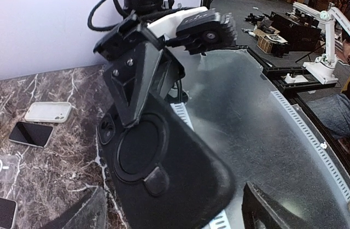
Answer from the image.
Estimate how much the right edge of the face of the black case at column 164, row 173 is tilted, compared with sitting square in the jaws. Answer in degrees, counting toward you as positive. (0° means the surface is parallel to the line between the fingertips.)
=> 37
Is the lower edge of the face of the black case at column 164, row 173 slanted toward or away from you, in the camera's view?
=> toward
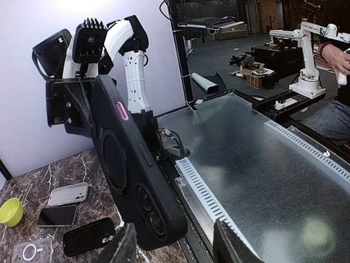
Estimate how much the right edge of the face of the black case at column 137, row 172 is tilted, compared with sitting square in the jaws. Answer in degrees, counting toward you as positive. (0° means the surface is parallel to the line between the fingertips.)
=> 48
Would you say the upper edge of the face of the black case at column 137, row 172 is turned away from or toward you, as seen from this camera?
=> toward
